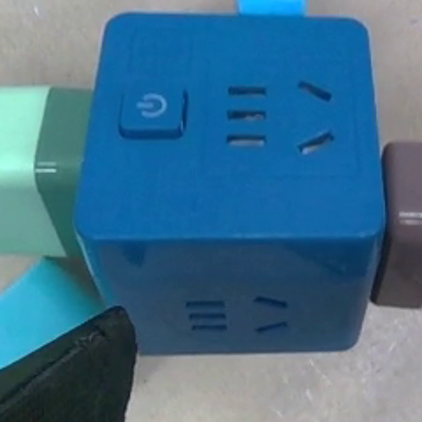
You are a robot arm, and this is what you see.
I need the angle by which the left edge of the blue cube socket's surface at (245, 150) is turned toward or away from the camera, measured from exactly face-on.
0 degrees.

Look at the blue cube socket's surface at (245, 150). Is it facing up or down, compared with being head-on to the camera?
Up.

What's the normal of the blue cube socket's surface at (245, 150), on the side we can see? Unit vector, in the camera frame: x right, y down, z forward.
[-0.04, -0.50, -0.86]

